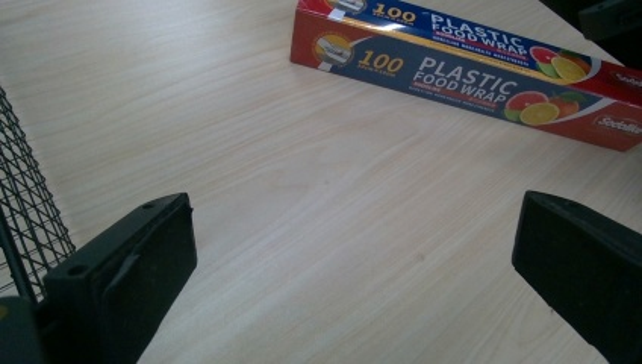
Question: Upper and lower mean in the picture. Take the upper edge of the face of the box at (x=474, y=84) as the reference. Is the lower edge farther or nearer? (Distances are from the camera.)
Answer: farther

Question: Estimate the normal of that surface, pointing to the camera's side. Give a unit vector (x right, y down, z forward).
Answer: x=-0.16, y=0.80, z=-0.58

